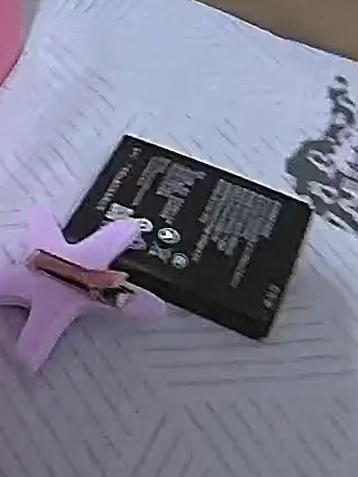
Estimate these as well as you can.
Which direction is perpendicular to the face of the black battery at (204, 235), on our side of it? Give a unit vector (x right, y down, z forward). [0.16, -0.66, -0.74]
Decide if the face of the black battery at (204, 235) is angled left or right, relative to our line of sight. Right.
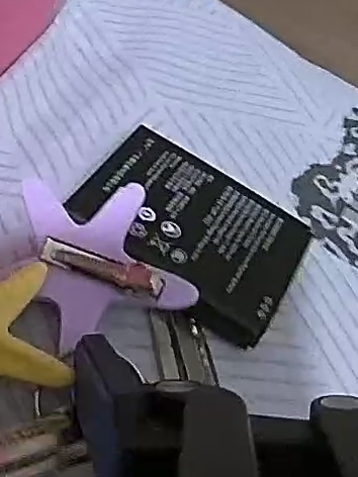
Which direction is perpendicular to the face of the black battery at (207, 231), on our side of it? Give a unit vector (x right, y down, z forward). [0.33, -0.61, -0.72]
